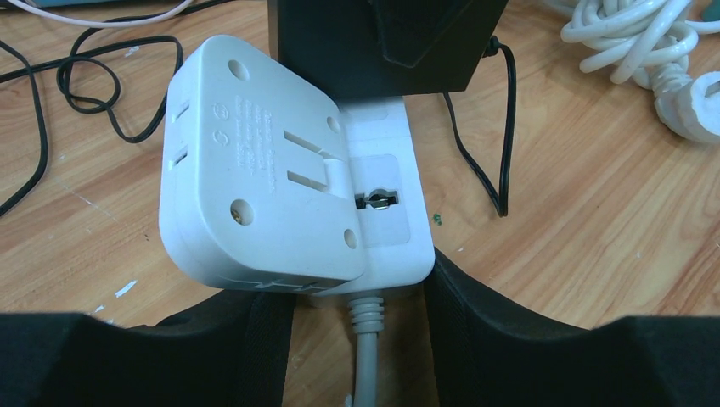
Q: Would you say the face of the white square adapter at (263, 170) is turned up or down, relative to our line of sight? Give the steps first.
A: Normal (right, down, forward): [0.75, -0.39, -0.53]
Result: up
